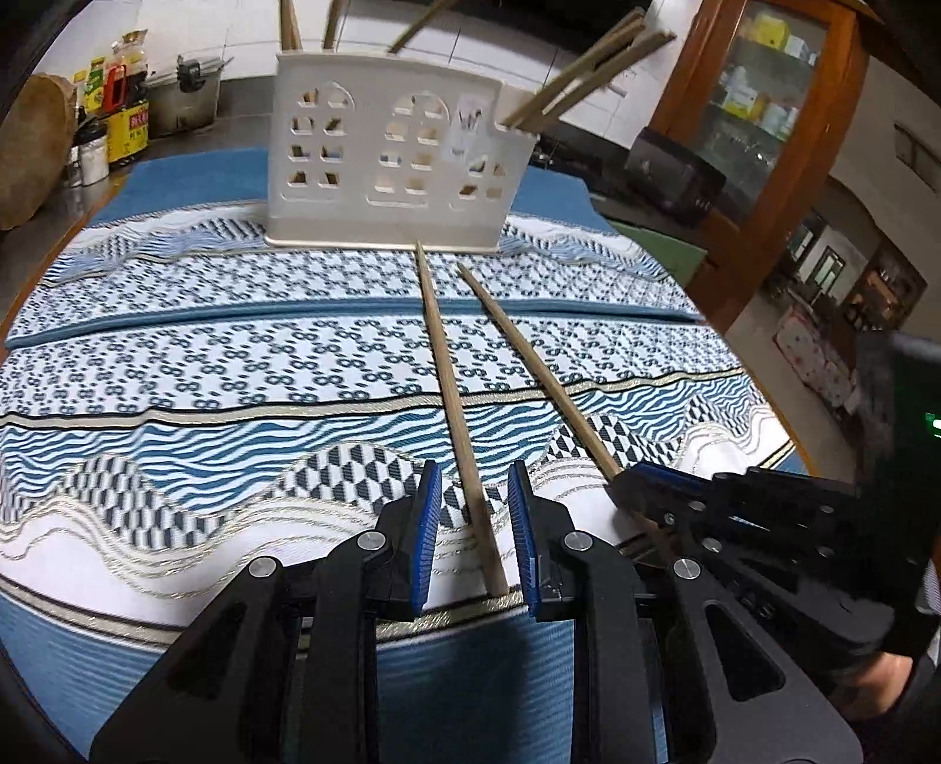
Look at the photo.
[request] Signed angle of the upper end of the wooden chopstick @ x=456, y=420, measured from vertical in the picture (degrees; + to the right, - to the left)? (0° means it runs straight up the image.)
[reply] -13
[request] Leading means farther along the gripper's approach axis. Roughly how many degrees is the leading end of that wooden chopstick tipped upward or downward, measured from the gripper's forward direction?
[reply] 38° up
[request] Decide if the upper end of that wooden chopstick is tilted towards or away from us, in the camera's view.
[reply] away
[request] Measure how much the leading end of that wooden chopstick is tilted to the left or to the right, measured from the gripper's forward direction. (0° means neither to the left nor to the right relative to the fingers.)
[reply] 16° left
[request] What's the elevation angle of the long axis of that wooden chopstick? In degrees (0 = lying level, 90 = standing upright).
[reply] 1°
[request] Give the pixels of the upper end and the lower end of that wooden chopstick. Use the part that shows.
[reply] x=417, y=242 and x=500, y=596
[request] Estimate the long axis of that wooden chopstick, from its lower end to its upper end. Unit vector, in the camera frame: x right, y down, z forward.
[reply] (-0.22, -0.79, 0.58)
